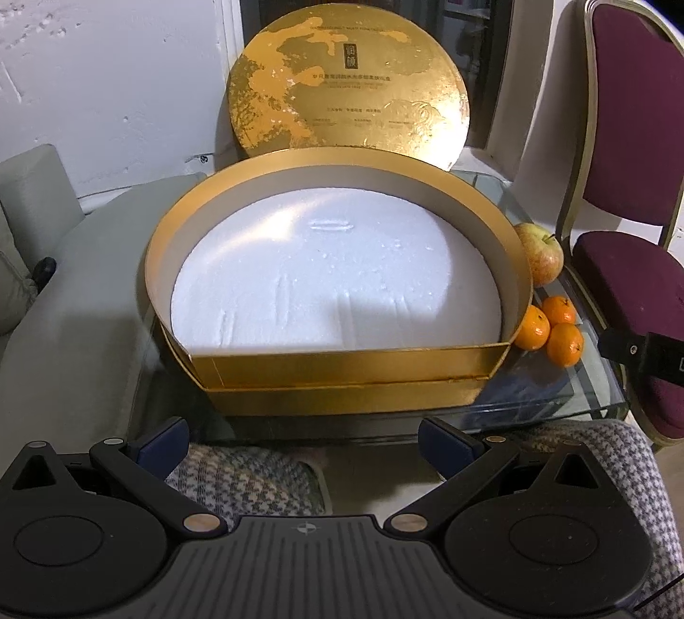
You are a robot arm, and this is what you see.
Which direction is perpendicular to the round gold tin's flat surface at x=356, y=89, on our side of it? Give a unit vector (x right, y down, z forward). x=0.06, y=0.21, z=-0.98
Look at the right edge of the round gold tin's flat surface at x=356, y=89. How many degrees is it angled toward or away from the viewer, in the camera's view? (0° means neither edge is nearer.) Away by 6 degrees.
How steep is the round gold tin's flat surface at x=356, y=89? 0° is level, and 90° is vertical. 51 degrees.
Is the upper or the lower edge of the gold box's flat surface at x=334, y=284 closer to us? Lower.
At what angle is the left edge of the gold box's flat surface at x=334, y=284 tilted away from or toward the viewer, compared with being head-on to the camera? Toward by 3 degrees.
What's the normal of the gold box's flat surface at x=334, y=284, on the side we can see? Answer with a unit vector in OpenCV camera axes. x=0.05, y=-0.65, z=-0.76
